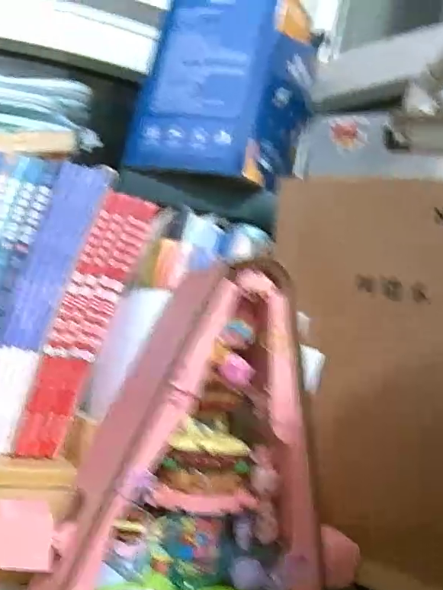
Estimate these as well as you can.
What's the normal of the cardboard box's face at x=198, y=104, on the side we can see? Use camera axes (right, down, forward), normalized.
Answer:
x=-0.20, y=-0.13, z=-0.97
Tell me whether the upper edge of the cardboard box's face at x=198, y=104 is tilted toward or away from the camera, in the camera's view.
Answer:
Away from the camera
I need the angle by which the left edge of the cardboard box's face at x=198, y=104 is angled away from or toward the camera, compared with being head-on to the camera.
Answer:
Away from the camera by 15°
